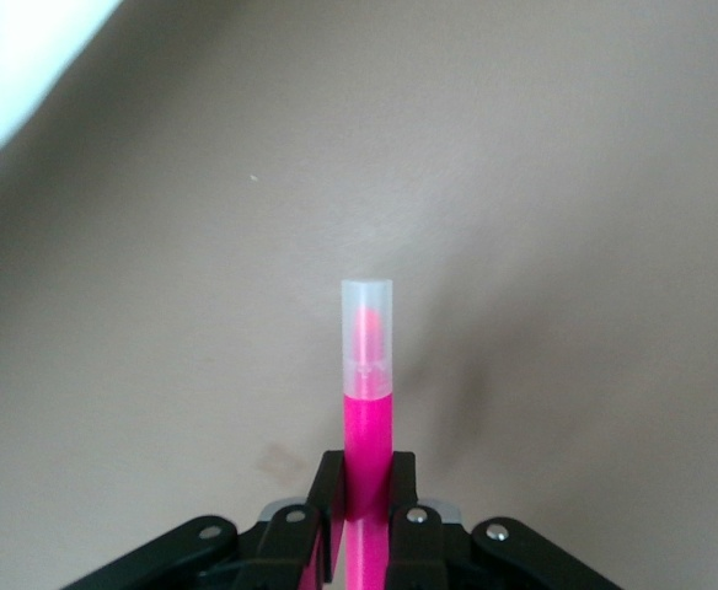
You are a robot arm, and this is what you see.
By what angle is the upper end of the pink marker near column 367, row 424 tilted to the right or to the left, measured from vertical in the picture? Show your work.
Ends: upper column 368, row 280; lower column 366, row 589
Result: 0°

